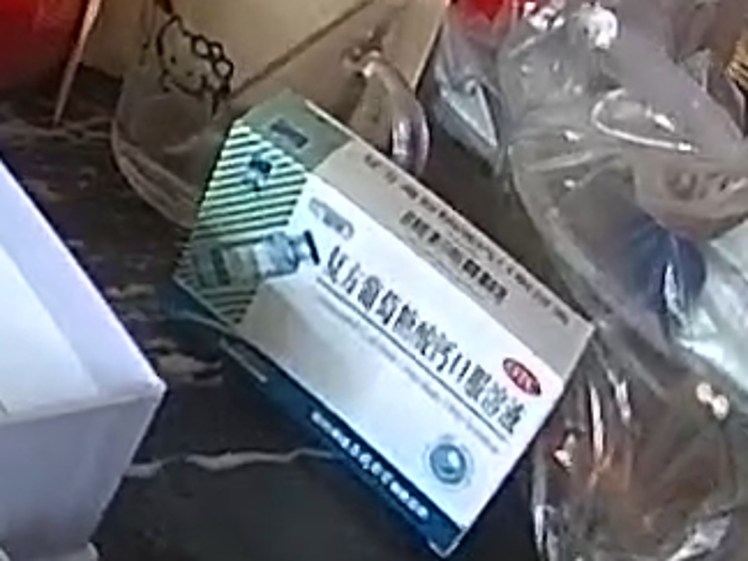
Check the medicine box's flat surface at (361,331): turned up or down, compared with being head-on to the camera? down
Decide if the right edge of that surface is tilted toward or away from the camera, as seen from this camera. toward
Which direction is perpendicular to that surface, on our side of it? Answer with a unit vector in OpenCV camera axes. x=-0.36, y=0.34, z=-0.87
